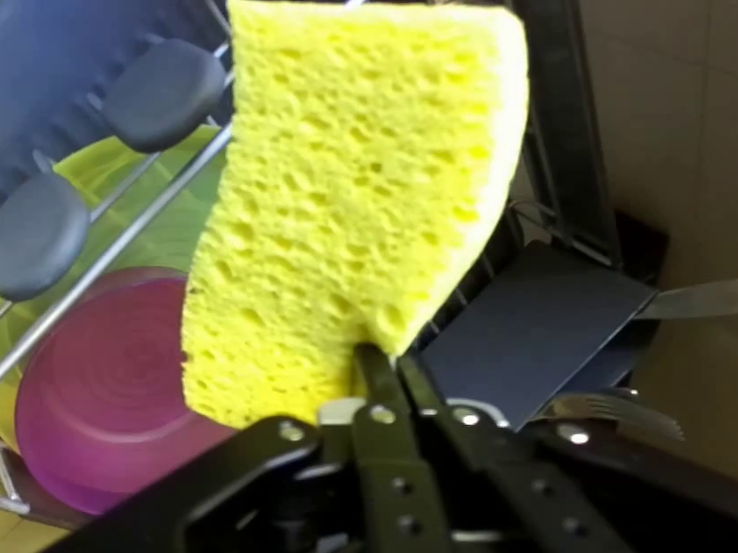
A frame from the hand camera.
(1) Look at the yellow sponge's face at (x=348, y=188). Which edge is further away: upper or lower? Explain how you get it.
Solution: Normal (right, down, forward): [-0.26, 0.31, -0.91]
Result: lower
